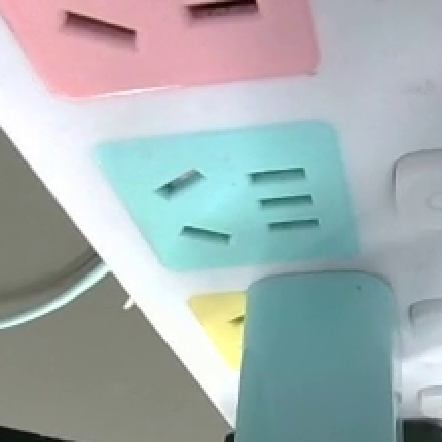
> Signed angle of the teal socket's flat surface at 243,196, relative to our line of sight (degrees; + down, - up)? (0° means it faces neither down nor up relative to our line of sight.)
54
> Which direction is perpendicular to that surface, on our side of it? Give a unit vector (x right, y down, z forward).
x=-0.07, y=0.82, z=-0.56
